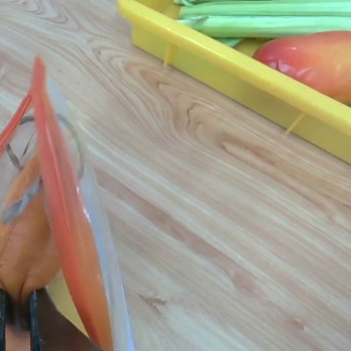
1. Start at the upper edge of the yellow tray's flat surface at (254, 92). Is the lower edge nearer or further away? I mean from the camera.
Further away
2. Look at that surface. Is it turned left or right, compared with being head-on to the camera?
Left
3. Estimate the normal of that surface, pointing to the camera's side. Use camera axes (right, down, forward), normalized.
(-0.58, 0.78, -0.23)
